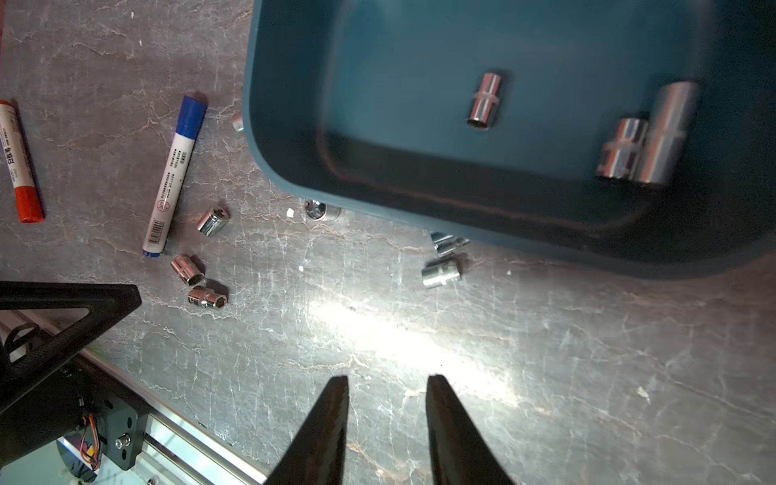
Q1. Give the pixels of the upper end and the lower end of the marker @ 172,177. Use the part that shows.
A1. 195,99 and 150,257

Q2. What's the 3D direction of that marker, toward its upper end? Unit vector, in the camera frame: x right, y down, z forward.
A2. x=0.41, y=-0.90, z=-0.17

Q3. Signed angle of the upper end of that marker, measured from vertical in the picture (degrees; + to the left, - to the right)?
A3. -16

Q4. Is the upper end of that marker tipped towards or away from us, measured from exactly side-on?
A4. Towards.

